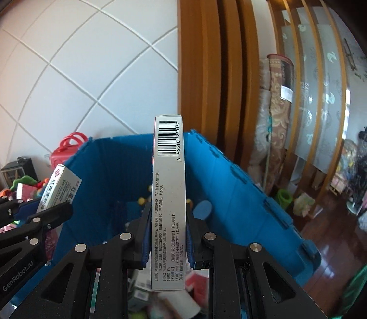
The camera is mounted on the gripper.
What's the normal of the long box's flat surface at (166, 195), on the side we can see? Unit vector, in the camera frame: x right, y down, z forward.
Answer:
x=0.11, y=-0.38, z=-0.92
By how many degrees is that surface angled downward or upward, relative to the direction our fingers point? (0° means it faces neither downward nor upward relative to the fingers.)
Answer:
34 degrees up.
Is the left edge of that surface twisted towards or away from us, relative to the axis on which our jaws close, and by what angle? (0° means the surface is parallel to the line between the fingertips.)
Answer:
1 degree towards.
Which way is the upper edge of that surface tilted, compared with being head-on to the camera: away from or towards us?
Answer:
Away.
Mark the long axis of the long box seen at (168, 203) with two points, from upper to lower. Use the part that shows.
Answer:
(168, 115) and (169, 290)
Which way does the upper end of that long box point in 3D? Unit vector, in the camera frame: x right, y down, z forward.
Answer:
x=-0.04, y=-0.92, z=0.38
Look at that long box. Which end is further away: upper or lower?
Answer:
Upper.
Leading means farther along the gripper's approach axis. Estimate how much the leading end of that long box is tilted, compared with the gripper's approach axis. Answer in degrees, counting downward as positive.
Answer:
-56
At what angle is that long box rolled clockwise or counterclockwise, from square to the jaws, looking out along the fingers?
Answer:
0 degrees.
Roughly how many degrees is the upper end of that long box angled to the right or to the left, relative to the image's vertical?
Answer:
0 degrees.
